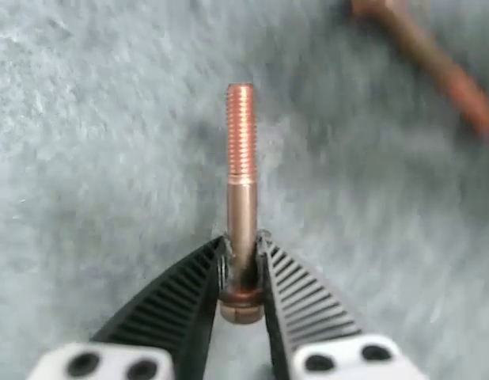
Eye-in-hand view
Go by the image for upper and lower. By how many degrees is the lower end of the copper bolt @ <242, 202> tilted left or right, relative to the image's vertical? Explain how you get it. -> Ends: lower <243, 323>; upper <242, 84>
Result: 0°.
